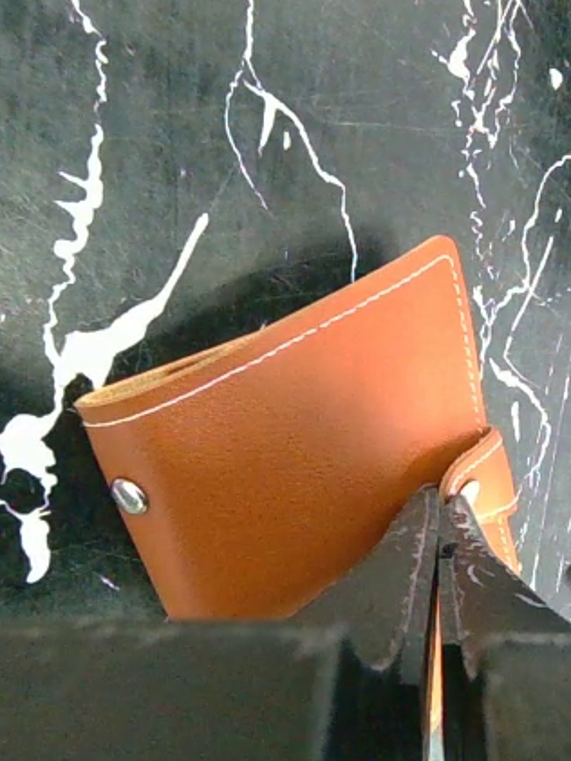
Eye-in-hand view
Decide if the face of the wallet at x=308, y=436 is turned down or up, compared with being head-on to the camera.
down

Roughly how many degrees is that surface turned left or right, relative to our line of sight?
right by 35°

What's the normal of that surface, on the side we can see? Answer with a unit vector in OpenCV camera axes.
x=0.54, y=0.14, z=-0.83

